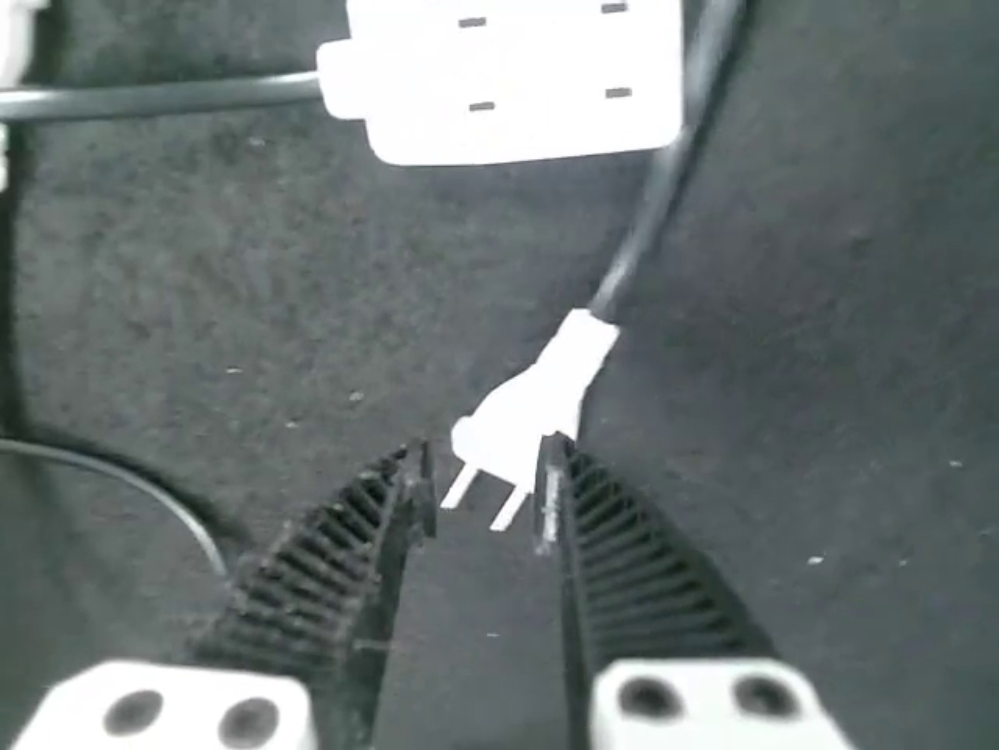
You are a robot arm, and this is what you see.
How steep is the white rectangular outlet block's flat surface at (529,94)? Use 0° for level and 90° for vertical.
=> 4°
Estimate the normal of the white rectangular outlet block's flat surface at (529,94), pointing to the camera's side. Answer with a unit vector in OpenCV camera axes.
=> [-0.01, 0.48, -0.88]
